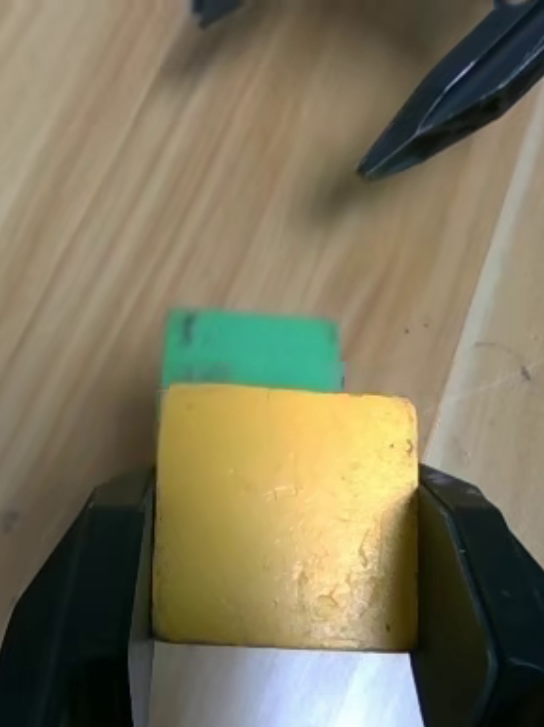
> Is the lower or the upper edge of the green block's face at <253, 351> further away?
The upper edge.
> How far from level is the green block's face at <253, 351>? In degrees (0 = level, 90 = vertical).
15 degrees.
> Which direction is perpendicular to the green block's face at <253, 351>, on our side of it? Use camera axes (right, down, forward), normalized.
[0.02, -0.60, -0.80]
